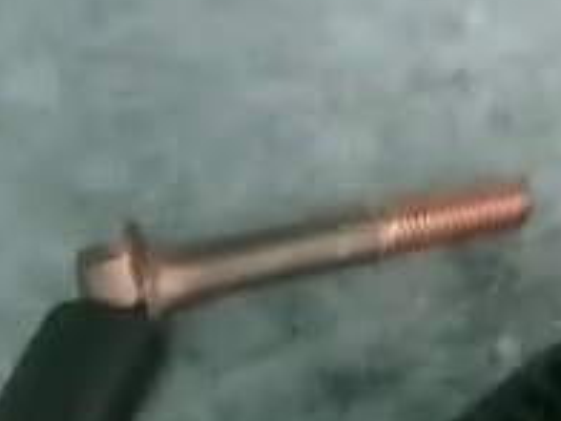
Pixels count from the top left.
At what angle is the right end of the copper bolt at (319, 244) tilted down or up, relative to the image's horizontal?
12° up

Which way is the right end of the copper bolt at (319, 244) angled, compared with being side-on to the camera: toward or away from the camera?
away from the camera

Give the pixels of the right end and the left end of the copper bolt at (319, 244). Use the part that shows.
(530, 198) and (79, 296)

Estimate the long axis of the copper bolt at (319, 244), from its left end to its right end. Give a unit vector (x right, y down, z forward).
(0.95, -0.19, 0.25)

